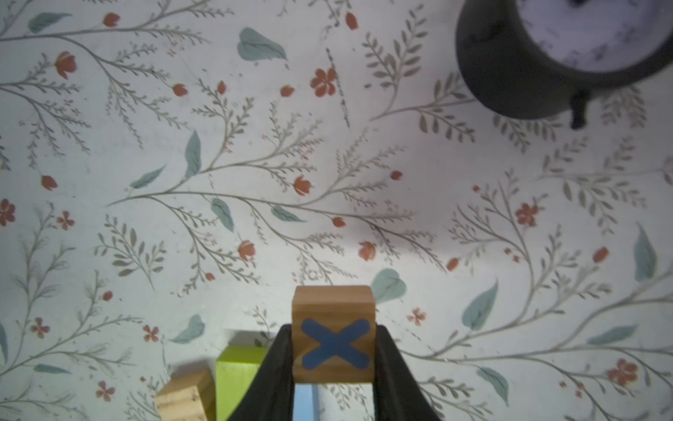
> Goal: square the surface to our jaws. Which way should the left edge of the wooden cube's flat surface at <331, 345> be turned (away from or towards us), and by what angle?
turn it away from us by 1°
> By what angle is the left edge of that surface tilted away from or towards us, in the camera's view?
towards by 2°
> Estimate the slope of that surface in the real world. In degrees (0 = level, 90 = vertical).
6°
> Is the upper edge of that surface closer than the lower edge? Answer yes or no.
yes
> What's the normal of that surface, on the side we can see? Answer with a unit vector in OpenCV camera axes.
x=0.04, y=0.09, z=-0.99
